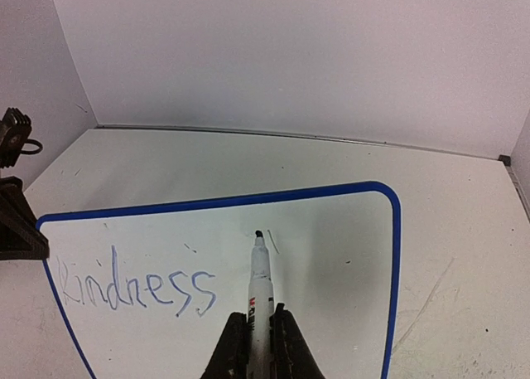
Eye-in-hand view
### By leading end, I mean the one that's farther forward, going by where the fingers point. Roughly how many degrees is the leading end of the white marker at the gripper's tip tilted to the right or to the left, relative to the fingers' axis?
1 degree to the right

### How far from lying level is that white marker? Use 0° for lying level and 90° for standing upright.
26 degrees

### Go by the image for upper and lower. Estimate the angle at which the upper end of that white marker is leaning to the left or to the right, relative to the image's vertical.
0 degrees

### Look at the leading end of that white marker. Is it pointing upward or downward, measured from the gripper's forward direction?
Downward

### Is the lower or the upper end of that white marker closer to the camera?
The lower end

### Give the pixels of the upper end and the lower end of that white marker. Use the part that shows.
[261, 230] and [260, 378]

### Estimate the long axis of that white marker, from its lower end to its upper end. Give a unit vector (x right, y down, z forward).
x=-0.01, y=-0.29, z=0.96

